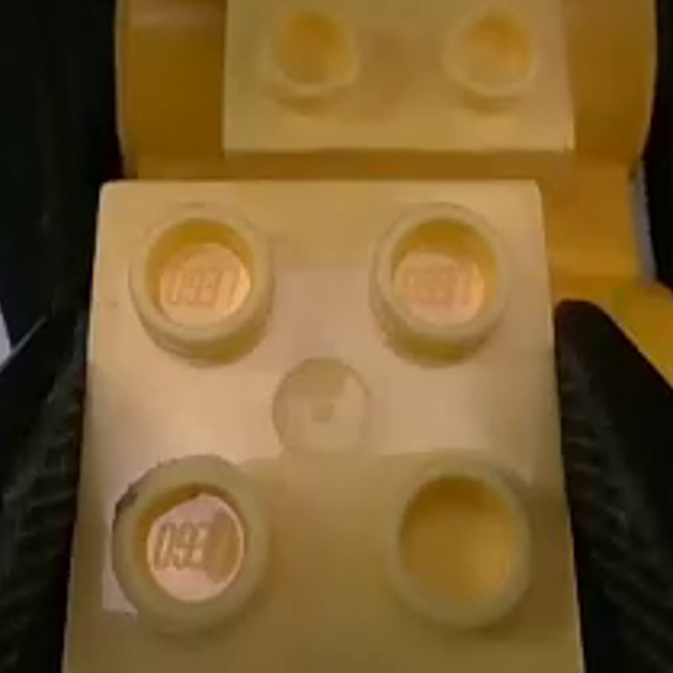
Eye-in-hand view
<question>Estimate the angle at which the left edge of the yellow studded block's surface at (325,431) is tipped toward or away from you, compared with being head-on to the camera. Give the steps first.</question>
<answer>Normal (right, down, forward): (0.00, -0.14, -0.99)
Result: Away from me by 1°</answer>
